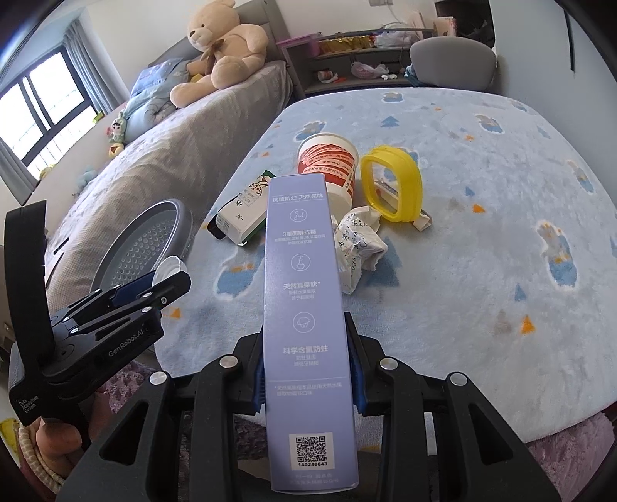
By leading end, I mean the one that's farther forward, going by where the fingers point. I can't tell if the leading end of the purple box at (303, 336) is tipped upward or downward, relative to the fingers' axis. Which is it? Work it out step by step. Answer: Ends: upper (295, 174); lower (314, 493)
Axis, lower to upper (right, down, forward): [-0.06, -0.84, 0.54]
Fingers: [0.00, -0.22, 0.97]
Result: upward
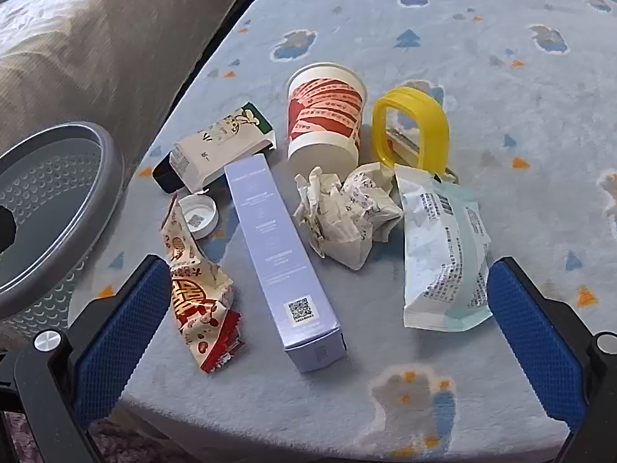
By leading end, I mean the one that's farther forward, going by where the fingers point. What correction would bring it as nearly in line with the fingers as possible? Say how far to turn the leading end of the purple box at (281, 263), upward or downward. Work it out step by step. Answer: Ends: upper (243, 158); lower (323, 366)
Axis, lower to upper (right, down, forward): [-0.33, -0.73, 0.60]
Fingers: [0.05, -0.45, 0.89]
Result: turn it downward by 24 deg
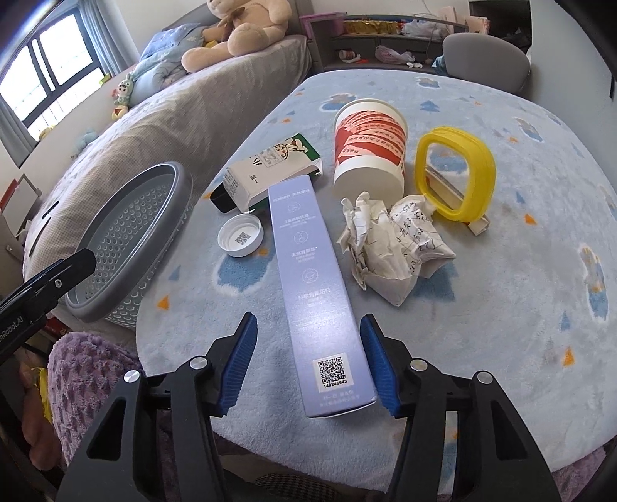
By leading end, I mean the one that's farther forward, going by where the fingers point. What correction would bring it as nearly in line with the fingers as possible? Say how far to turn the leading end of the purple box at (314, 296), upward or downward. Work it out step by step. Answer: Ends: upper (285, 179); lower (343, 413)
Axis, lower to upper (right, down, forward): [-0.21, -0.78, 0.59]
Fingers: [0.00, -0.22, 0.97]
Result: turn it downward by 40 deg
